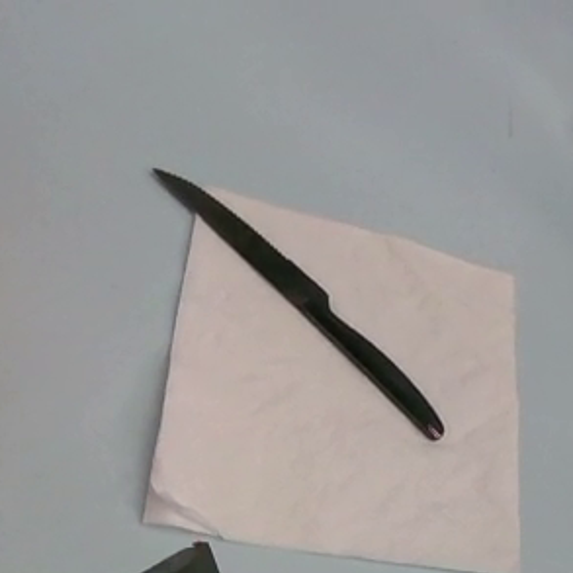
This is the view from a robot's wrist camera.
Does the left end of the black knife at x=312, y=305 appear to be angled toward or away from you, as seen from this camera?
away from me
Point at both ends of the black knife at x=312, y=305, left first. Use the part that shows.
x=162, y=163 and x=445, y=432
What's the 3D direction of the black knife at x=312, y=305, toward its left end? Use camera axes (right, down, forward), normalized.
(-0.70, -0.66, 0.27)
